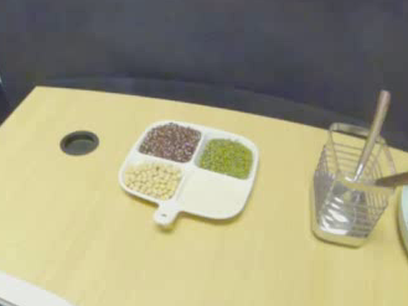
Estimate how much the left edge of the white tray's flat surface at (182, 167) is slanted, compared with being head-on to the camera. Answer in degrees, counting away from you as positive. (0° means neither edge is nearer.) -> -3
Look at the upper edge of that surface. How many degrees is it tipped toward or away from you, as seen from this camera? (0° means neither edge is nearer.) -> away by 46 degrees
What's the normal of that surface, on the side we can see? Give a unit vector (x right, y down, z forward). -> (0.07, -0.74, -0.67)
